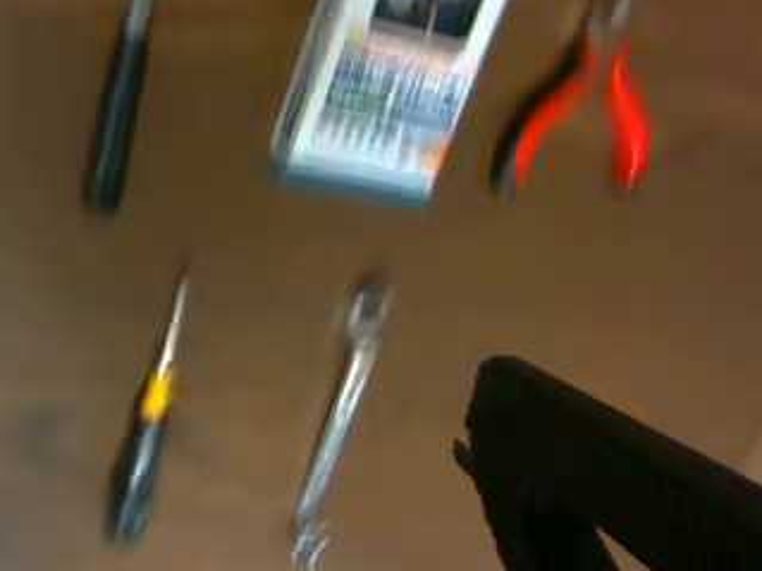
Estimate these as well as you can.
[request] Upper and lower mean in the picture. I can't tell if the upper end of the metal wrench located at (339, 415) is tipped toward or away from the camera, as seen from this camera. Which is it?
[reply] toward
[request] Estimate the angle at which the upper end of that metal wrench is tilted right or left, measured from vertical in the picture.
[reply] 17 degrees right
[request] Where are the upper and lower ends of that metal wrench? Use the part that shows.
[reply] (382, 276) and (293, 564)
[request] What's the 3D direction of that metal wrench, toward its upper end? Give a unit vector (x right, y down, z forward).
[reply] (0.28, -0.89, -0.35)
